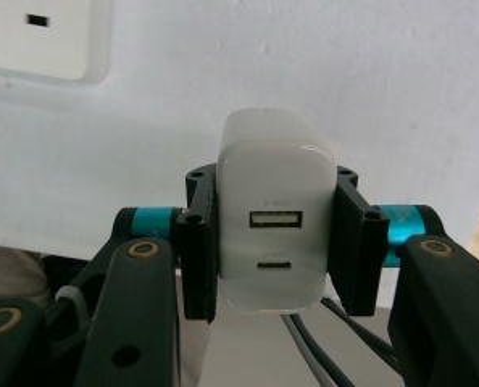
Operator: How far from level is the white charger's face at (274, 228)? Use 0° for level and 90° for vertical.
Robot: 3 degrees
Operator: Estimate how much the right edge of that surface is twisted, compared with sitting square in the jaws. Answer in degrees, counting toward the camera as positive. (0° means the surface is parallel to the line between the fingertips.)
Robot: -1
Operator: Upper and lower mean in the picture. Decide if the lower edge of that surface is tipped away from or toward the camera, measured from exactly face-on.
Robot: away
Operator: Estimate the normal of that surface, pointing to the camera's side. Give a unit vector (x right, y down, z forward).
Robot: (0.03, 0.30, -0.95)
